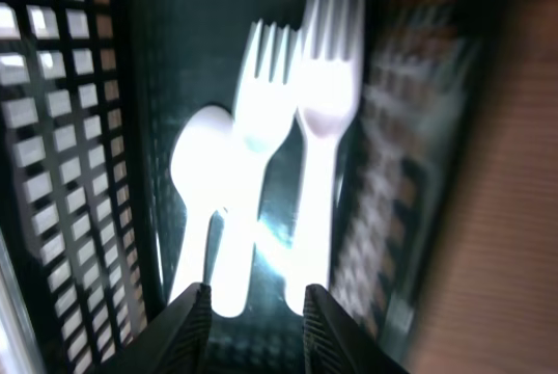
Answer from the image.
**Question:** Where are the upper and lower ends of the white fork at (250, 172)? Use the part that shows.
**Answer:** (276, 23) and (224, 316)

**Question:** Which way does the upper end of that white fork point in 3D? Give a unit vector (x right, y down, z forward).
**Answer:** x=0.20, y=-0.88, z=-0.44

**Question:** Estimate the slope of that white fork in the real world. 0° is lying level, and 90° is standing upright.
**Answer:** 3 degrees

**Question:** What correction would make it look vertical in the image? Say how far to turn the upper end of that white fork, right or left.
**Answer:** turn it left by 10 degrees

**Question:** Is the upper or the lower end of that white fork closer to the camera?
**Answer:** the upper end

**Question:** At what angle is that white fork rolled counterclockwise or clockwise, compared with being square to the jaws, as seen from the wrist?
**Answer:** clockwise by 9 degrees

